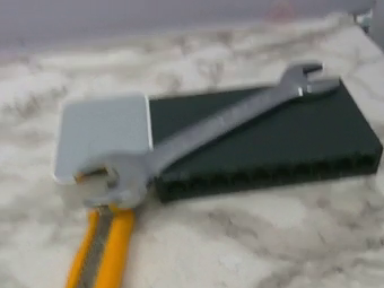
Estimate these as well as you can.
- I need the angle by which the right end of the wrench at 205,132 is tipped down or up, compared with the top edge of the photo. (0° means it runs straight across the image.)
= 29° up
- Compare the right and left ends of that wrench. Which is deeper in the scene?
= the right end
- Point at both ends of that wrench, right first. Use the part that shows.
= 332,63 and 83,201
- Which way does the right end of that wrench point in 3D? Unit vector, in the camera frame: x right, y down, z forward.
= (0.78, -0.43, 0.46)
